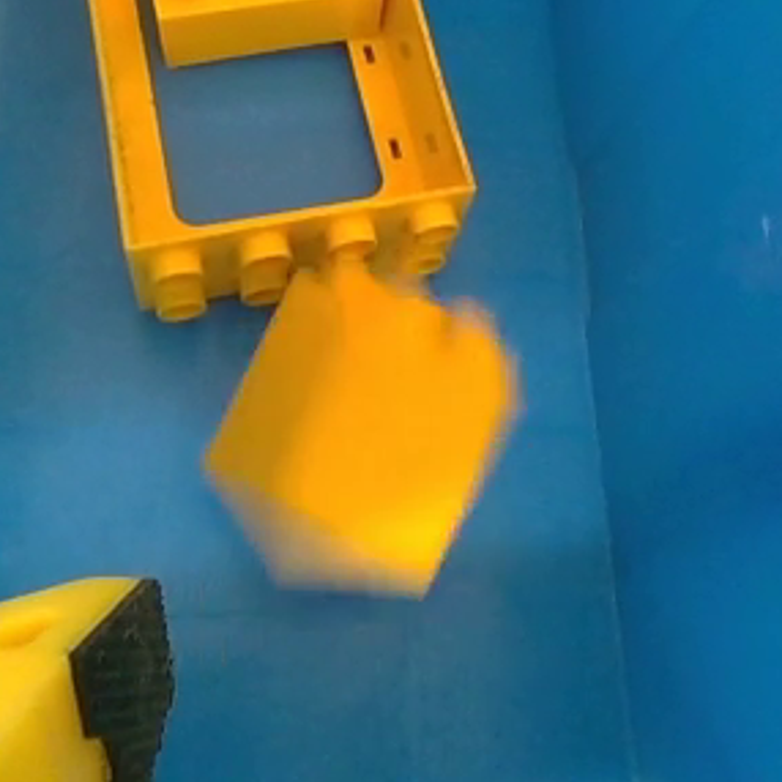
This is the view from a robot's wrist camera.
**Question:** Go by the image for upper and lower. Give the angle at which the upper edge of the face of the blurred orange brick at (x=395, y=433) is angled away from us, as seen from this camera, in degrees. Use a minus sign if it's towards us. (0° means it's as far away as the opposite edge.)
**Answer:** 18

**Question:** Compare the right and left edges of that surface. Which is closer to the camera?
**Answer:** The left edge.

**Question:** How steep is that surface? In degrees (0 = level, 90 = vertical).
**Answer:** 5 deg.

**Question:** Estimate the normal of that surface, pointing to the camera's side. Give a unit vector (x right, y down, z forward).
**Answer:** [0.20, -0.33, -0.92]

